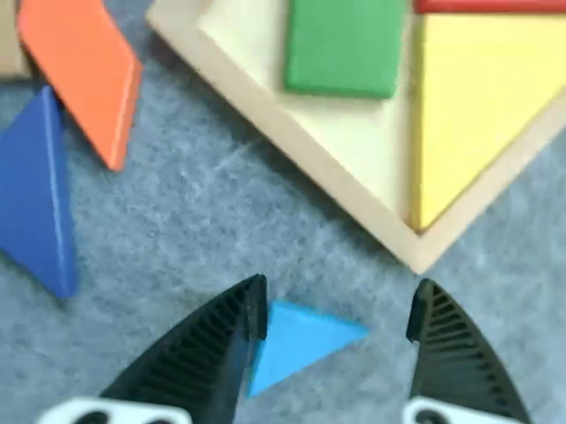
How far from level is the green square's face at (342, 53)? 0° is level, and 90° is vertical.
1°

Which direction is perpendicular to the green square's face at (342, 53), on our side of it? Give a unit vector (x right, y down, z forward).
(0.06, 0.10, -0.99)

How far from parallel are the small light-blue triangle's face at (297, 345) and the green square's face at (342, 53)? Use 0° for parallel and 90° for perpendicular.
4°

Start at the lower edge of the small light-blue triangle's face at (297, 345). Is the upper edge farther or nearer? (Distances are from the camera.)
nearer

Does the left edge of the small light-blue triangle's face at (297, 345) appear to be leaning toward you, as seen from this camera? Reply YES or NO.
YES

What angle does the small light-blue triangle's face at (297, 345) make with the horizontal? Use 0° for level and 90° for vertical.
5°

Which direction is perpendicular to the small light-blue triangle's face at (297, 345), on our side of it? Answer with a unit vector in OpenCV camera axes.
(0.11, 0.14, -0.98)

